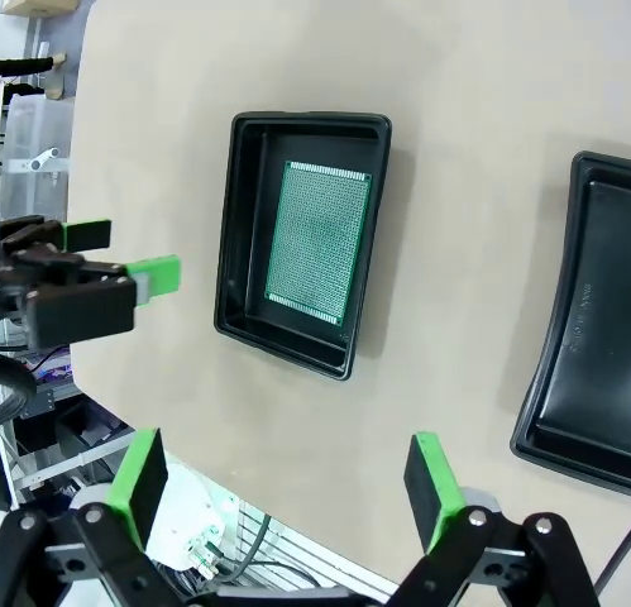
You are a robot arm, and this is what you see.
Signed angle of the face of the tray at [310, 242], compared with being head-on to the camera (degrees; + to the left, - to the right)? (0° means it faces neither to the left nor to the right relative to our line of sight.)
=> 33
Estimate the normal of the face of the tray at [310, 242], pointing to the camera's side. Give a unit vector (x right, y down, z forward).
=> (-0.54, 0.14, -0.83)
